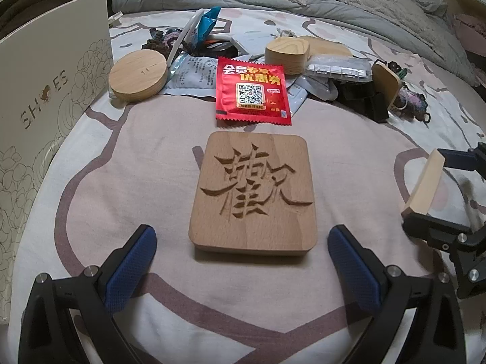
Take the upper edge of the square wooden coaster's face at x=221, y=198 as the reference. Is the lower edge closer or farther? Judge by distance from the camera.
closer

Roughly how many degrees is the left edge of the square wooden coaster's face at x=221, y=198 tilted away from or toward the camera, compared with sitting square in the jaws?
1 deg away

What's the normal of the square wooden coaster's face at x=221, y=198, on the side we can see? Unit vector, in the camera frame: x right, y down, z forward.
x=0.00, y=-0.52, z=-0.85

